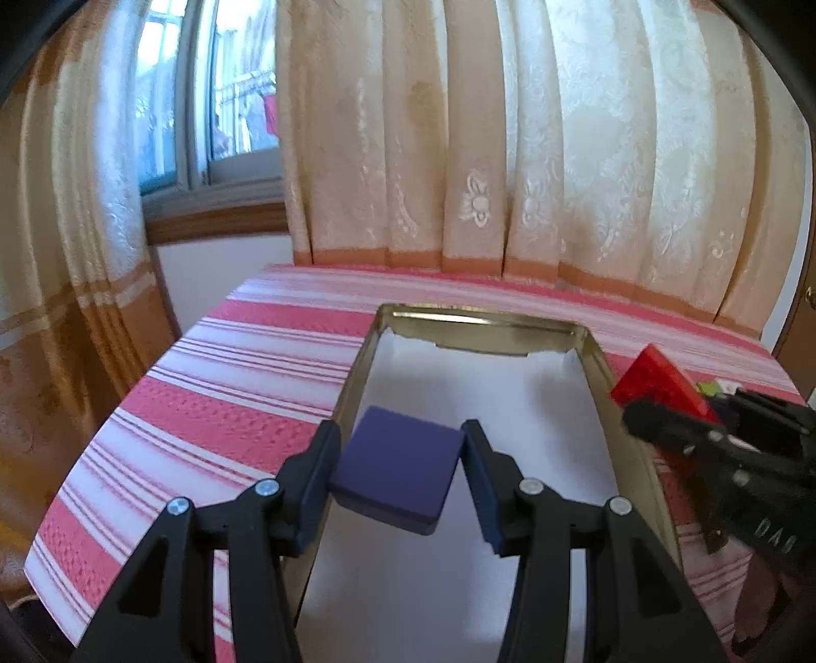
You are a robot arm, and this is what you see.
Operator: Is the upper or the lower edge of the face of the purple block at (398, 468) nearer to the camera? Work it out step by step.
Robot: Normal (right, down, forward): [-0.02, -0.79, -0.61]
Result: lower
